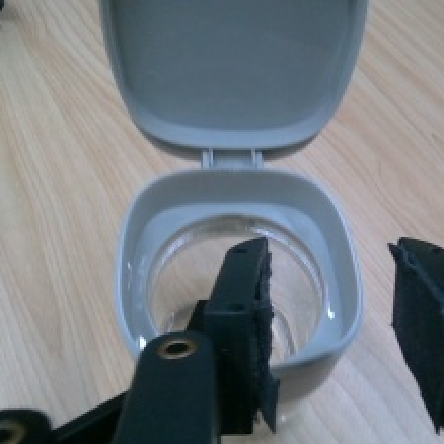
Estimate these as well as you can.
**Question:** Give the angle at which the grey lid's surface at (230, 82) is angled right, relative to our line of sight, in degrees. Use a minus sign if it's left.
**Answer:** 1

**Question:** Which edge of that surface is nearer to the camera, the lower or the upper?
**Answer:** Upper

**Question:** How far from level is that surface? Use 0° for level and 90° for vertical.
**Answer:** 73 deg

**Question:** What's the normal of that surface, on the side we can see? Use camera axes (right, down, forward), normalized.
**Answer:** x=0.01, y=0.60, z=-0.80

